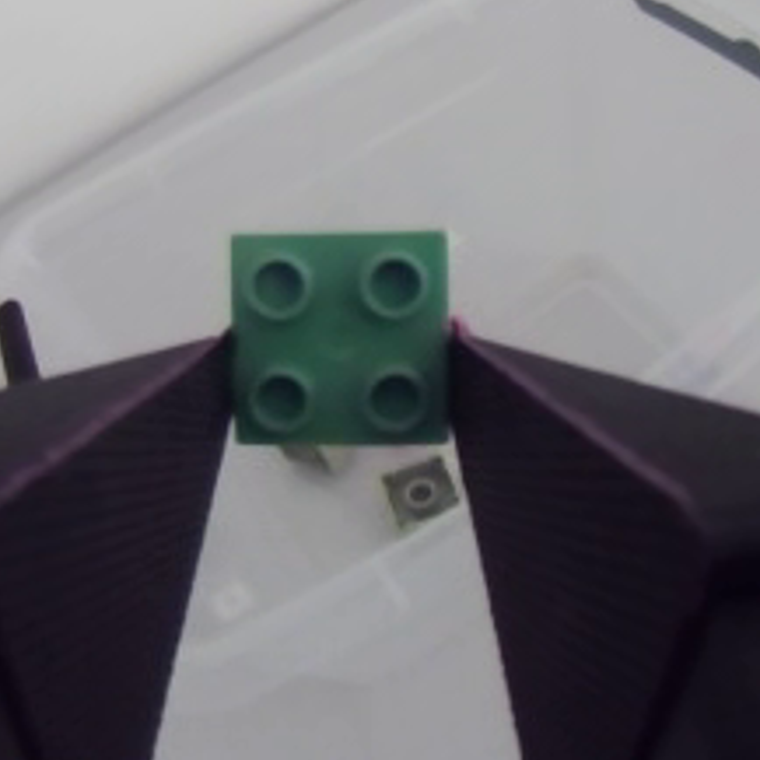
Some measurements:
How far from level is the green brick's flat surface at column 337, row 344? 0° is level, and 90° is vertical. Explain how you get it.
Normal (right, down, forward): [0.00, 0.16, -0.99]
Up: [-0.21, -0.50, -0.84]
Result: 42°
